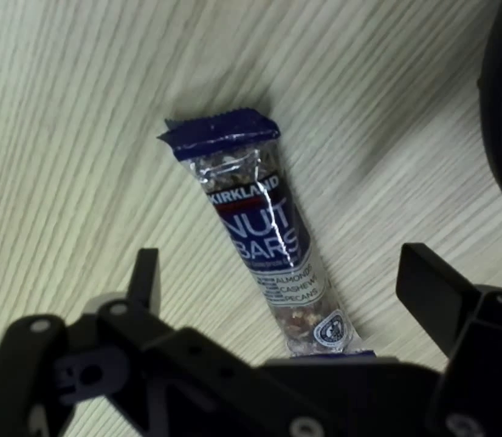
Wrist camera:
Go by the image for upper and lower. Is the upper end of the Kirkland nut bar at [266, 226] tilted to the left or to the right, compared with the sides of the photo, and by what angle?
left by 24 degrees
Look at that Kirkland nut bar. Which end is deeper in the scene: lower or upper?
lower
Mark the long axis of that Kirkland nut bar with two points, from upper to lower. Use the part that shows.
[209, 99] and [328, 360]
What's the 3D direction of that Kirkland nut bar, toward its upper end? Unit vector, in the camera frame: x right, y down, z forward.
(-0.37, -0.79, -0.50)
